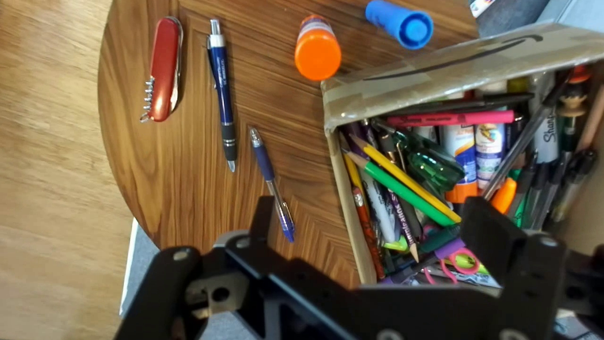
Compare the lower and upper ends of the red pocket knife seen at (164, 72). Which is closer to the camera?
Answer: Upper
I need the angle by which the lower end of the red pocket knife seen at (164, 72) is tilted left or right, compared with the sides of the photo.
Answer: 7 degrees left
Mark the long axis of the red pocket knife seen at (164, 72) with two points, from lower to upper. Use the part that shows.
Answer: (157, 124) and (170, 16)
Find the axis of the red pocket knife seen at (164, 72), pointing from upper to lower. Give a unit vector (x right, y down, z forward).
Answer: x=-0.31, y=0.83, z=0.46
